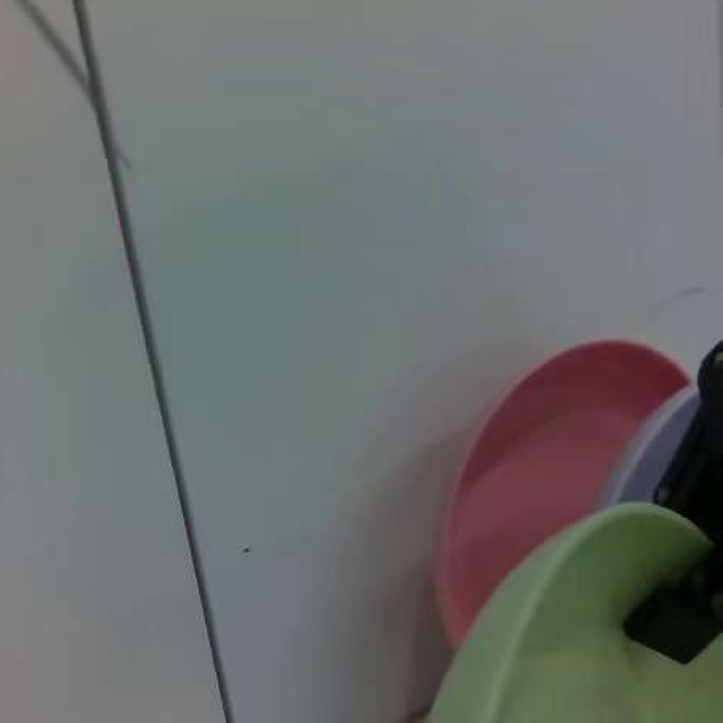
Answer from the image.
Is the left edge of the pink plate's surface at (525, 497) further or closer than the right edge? closer
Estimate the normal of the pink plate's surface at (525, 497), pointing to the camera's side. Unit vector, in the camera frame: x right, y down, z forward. [0.60, -0.02, -0.80]
